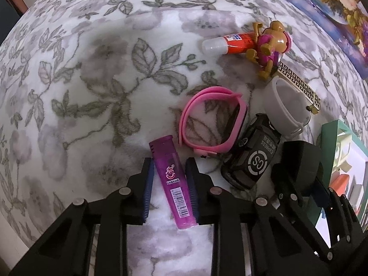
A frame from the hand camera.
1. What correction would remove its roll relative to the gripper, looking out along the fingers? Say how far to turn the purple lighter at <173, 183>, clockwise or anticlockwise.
Turn it 20° clockwise
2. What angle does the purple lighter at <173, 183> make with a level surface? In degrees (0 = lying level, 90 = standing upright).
0°
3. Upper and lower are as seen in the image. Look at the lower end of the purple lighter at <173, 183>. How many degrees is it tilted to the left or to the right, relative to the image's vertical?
18° to the right
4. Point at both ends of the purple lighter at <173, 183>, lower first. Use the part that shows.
<188, 227> and <159, 137>
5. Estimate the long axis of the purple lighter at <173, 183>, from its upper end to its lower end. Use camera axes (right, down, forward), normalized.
[0.31, 0.95, -0.08]
